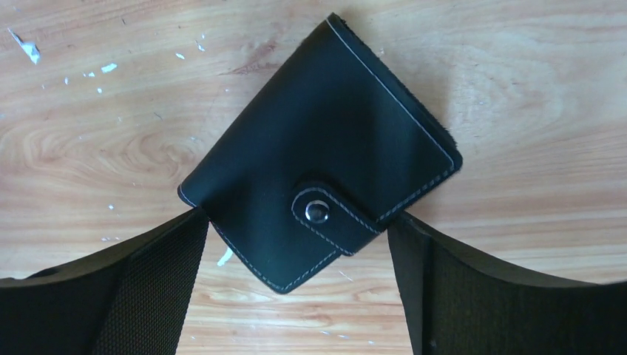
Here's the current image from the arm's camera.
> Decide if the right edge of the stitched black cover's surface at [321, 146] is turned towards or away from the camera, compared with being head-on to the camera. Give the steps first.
Normal (right, down, forward): x=-0.27, y=0.31, z=-0.91
Result: towards the camera
